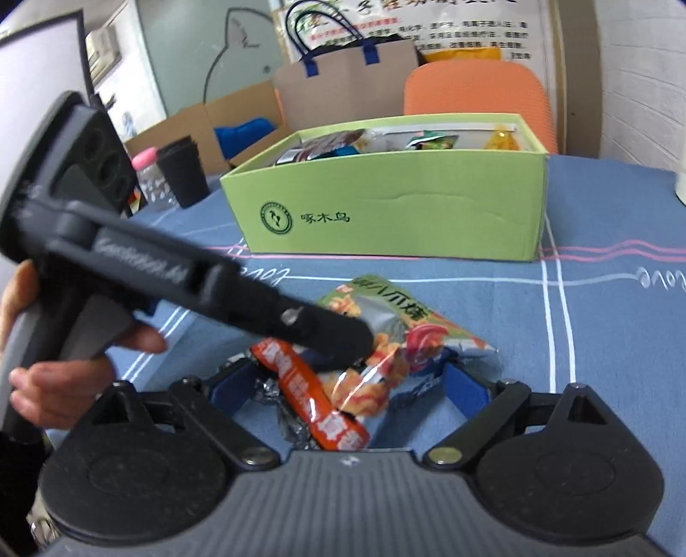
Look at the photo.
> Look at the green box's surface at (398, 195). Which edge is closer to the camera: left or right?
right
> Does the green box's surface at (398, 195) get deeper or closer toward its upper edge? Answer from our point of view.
closer
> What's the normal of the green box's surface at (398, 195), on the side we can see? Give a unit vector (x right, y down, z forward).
(-0.36, 0.62, -0.69)
